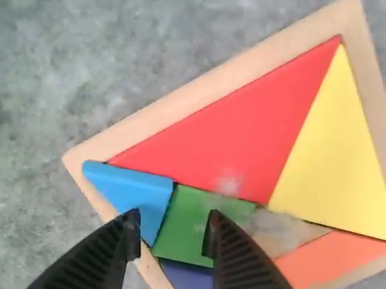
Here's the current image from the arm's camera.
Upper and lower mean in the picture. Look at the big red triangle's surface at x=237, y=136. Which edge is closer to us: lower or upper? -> Upper.
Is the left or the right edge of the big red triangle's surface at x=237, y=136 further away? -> Right.
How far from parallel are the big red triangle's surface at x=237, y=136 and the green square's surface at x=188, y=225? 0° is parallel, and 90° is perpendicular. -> 3 deg.
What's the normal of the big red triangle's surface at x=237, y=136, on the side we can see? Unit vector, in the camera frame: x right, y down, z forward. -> (0.12, 0.29, -0.95)
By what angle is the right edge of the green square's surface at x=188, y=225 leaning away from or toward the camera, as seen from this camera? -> Away by 6 deg.
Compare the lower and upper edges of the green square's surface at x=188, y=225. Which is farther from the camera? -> Lower.
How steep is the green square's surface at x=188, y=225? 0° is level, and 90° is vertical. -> 2 deg.
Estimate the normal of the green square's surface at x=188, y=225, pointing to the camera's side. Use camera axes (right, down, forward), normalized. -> (0.11, 0.24, -0.96)
